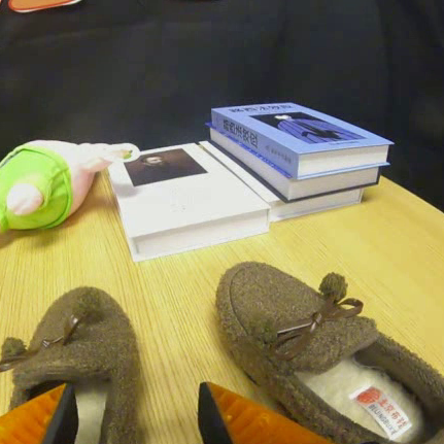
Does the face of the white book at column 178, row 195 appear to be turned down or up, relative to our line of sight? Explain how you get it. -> Normal (right, down, forward): (0.00, -0.82, -0.57)
Result: Up
